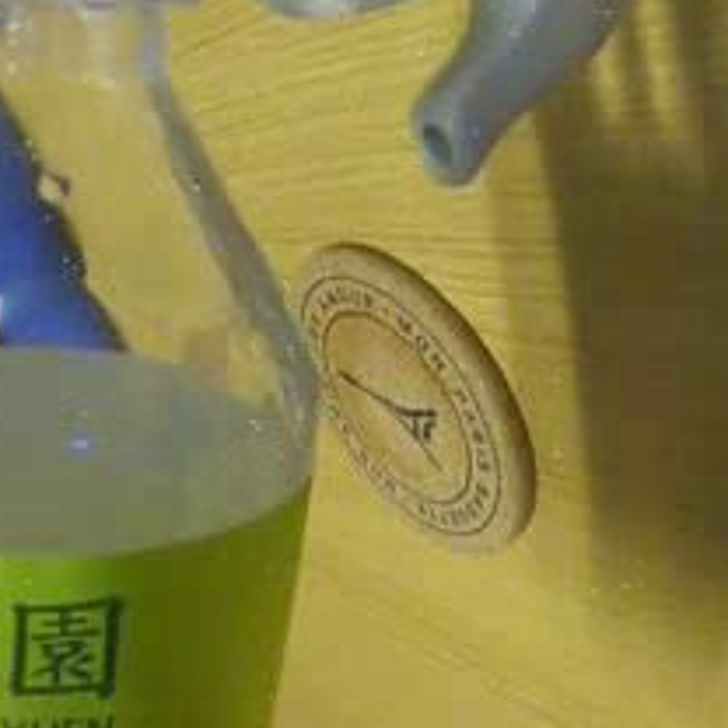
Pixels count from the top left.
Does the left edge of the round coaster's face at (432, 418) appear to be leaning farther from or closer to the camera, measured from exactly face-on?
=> farther
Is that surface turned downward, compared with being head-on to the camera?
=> yes
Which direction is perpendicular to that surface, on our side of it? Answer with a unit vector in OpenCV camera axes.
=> [-0.75, 0.49, -0.44]
